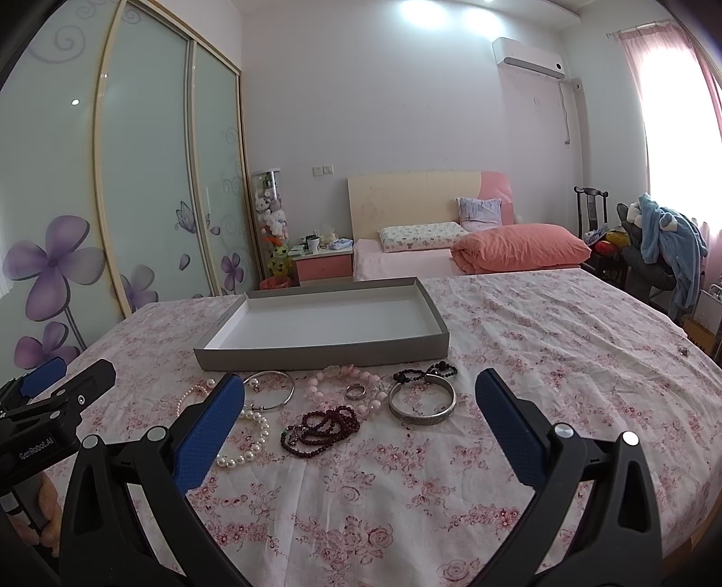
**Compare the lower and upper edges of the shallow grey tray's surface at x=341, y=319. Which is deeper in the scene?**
Upper

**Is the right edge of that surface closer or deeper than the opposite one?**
Closer

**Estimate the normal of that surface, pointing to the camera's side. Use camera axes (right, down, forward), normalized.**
(-0.09, -0.91, -0.40)

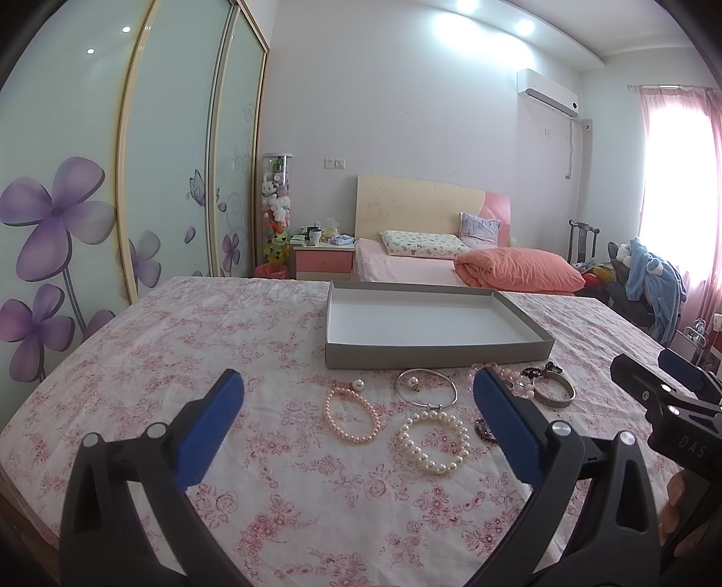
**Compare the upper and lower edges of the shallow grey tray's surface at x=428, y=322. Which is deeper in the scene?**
Upper

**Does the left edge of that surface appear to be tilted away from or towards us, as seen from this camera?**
Towards

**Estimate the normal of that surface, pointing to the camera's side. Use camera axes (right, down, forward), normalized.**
(0.07, -0.91, -0.41)

